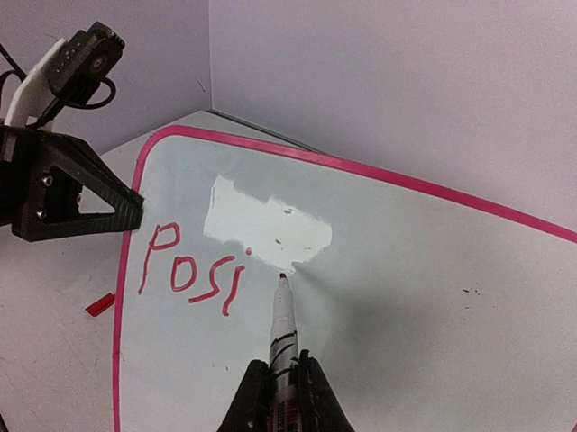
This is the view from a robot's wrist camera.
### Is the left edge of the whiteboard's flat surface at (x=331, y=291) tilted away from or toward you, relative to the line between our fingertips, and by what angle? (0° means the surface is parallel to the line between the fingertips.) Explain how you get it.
Normal (right, down, forward): (-0.20, 0.05, -0.98)
Line between the fingertips: (1.00, -0.01, 0.02)
Result: 13° away from me

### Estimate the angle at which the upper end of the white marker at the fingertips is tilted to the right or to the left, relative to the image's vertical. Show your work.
Ends: upper (x=285, y=274); lower (x=284, y=431)
Result: 0°

